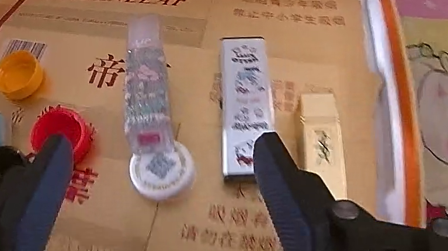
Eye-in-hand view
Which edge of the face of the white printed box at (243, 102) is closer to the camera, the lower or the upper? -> lower
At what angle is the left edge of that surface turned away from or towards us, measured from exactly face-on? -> towards by 3 deg
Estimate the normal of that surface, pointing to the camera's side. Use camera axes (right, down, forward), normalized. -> [0.00, -0.42, -0.91]
